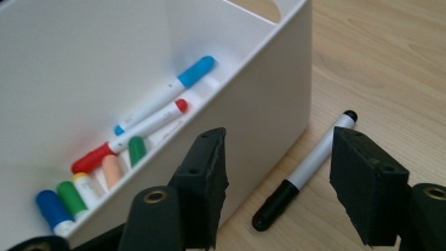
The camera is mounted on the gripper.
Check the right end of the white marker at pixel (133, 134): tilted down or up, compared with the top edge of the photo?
Up.
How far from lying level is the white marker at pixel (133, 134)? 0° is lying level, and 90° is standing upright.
1°.
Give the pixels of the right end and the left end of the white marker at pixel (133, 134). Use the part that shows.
(186, 102) and (72, 171)
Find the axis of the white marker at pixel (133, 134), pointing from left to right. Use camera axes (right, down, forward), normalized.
(0.85, -0.53, 0.02)
